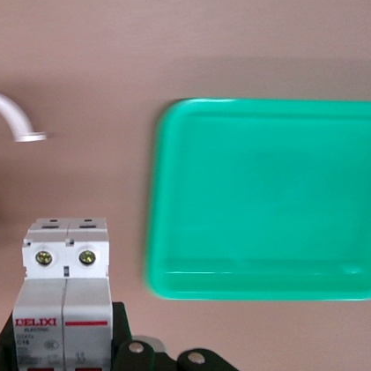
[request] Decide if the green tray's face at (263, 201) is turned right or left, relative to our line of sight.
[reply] Right
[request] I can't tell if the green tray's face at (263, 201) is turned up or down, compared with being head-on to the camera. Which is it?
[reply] Down
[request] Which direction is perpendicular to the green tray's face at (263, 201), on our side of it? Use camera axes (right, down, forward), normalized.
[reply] (0.25, 0.35, -0.90)
